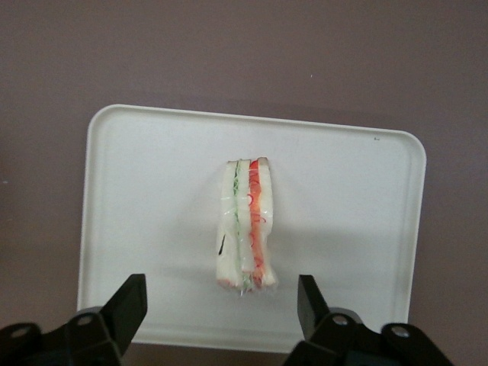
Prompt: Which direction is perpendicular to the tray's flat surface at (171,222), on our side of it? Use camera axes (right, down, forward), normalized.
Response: (0.01, 0.03, -1.00)

